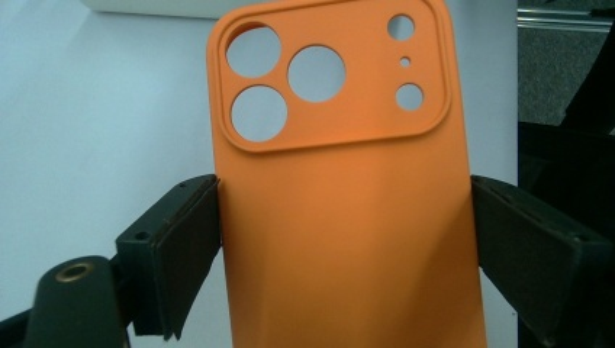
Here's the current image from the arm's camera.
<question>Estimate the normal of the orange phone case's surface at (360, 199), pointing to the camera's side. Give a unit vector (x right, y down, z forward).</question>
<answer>(-0.07, 0.01, -1.00)</answer>
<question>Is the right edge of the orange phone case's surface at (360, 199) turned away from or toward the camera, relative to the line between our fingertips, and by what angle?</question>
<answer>toward the camera by 4°</answer>
